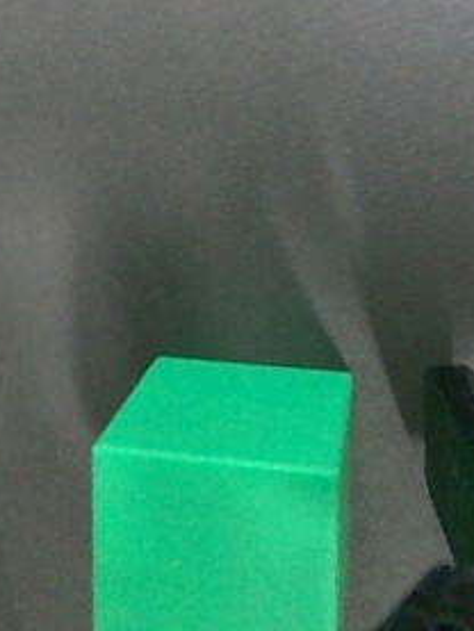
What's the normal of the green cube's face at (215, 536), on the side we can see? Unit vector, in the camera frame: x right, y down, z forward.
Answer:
[-0.19, 0.29, -0.94]
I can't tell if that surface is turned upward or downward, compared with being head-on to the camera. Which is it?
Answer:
Downward
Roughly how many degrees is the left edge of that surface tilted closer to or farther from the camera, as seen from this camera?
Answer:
14° farther from the camera
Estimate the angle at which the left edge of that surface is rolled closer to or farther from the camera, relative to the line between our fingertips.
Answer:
11° farther from the camera
